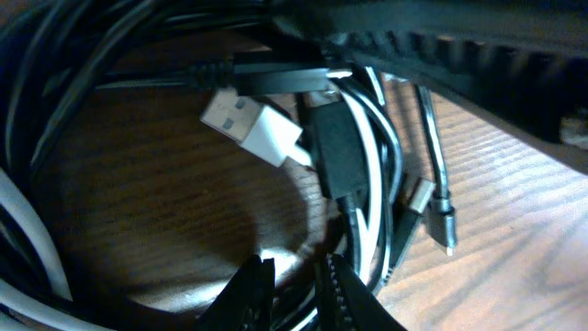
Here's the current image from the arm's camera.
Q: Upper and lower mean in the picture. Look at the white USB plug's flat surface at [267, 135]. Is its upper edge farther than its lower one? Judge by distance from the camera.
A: No
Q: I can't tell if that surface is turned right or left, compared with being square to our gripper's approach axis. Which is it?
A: Right
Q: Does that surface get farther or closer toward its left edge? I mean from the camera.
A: Closer
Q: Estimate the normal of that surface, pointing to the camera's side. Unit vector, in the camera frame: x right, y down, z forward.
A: [0.32, 0.29, -0.90]
